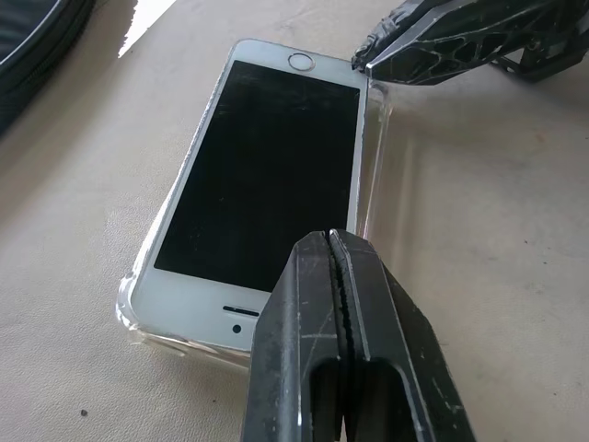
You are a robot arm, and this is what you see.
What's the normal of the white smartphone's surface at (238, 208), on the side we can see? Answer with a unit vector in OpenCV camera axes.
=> x=0.13, y=-0.49, z=-0.87
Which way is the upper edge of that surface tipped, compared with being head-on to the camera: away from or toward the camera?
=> away
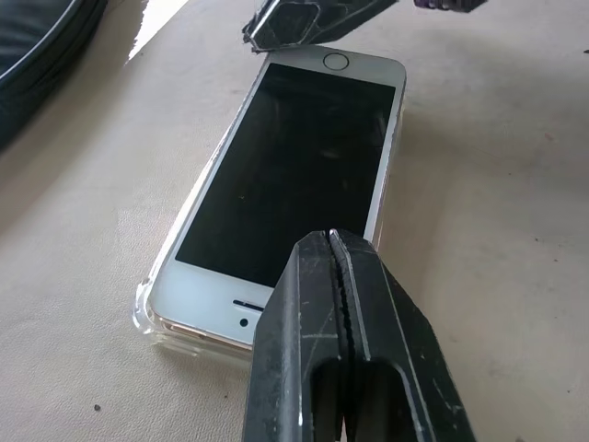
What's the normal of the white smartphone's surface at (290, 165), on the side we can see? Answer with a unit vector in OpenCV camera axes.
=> x=0.01, y=-0.45, z=-0.89
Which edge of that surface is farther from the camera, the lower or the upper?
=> upper
